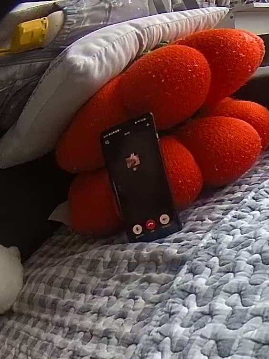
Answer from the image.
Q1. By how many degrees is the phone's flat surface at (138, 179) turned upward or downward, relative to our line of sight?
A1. Downward by 8 deg

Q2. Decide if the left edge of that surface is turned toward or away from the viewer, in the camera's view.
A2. Away from the viewer

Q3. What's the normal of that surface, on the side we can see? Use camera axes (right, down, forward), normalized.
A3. [-0.30, 0.14, -0.94]

